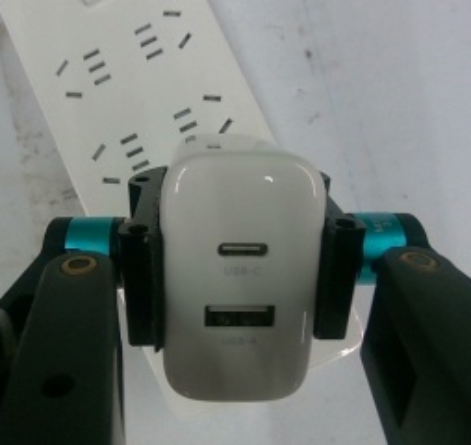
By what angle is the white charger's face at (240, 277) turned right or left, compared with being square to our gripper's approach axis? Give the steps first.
Normal (right, down, forward): [0.09, 0.22, -0.97]
Fingers: [-0.11, -0.31, 0.95]
Result: 1° left
